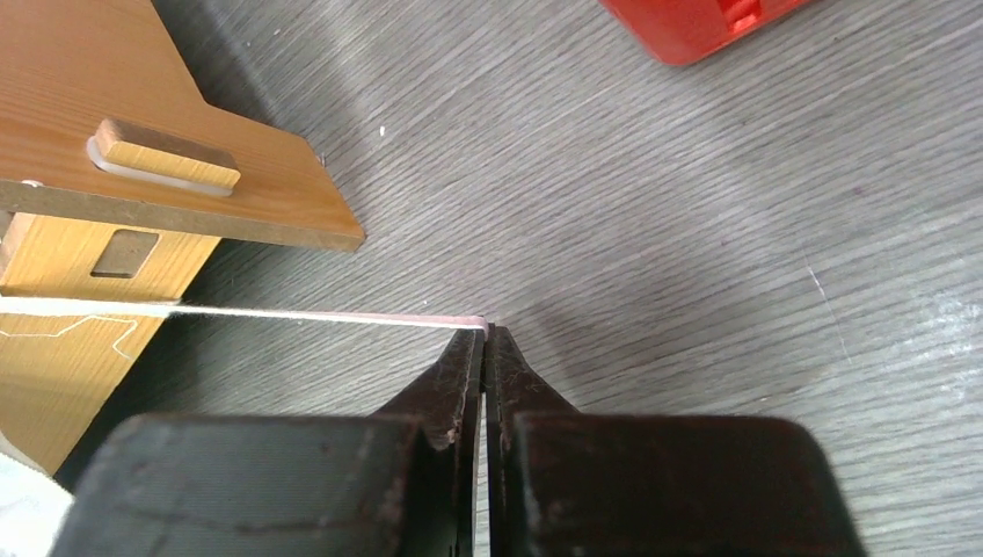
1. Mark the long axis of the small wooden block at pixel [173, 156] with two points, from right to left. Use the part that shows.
[240, 173] and [95, 136]
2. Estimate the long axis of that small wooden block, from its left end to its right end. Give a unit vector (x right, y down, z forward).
x=0.49, y=0.05, z=0.87
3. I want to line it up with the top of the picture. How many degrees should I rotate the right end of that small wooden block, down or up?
Turn it up by 14°.
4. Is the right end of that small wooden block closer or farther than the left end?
Farther.
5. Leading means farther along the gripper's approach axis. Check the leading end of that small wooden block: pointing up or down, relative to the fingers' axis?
Down.
